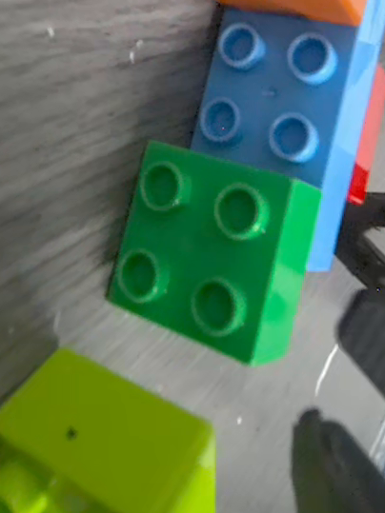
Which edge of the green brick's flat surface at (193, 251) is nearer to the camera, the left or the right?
the right edge
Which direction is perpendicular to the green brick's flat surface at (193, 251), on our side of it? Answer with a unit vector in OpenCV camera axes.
(-0.43, 0.07, -0.90)
